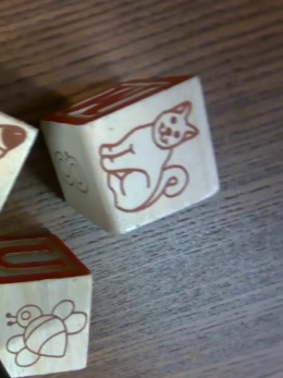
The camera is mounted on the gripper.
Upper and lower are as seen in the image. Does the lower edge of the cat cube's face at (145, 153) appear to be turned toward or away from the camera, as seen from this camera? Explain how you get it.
Normal (right, down, forward): x=0.53, y=0.25, z=-0.81
Result: away from the camera
